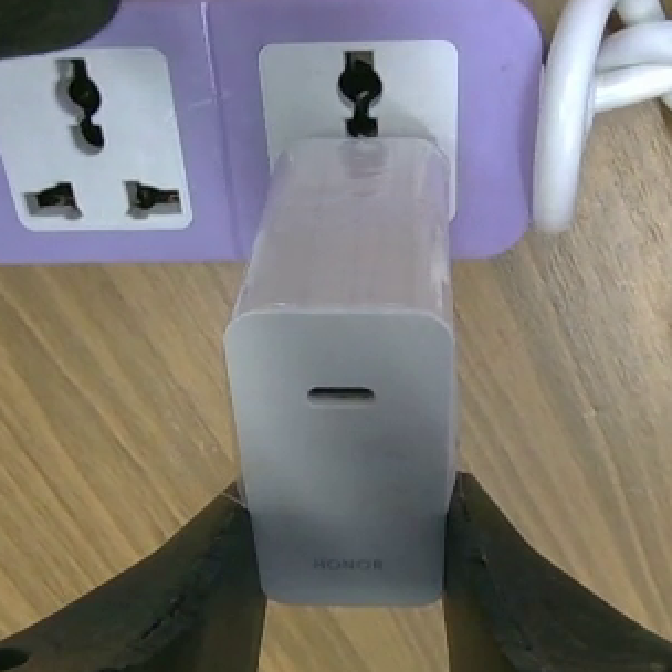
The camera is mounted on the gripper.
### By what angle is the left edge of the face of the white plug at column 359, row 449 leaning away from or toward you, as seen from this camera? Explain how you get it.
Normal (right, down, forward): x=-0.10, y=0.54, z=-0.83
Result: 6 degrees away from me

